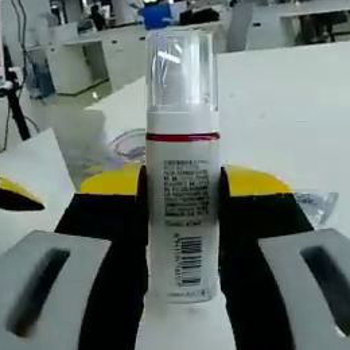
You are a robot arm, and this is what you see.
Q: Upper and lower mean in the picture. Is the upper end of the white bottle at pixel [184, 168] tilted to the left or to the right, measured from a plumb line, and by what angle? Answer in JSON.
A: {"direction": "right", "degrees": 12}
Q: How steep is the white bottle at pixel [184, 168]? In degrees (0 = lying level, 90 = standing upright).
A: 67 deg
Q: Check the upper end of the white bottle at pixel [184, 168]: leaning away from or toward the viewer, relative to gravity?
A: away
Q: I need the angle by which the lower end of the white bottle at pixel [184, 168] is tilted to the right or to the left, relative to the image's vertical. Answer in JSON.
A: {"direction": "right", "degrees": 1}
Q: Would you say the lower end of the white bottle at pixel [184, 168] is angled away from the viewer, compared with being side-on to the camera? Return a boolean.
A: true
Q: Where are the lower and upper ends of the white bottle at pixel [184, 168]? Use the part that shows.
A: [186, 302] and [182, 31]
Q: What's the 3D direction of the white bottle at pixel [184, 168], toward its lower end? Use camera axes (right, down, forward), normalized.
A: [0.02, 0.97, 0.25]
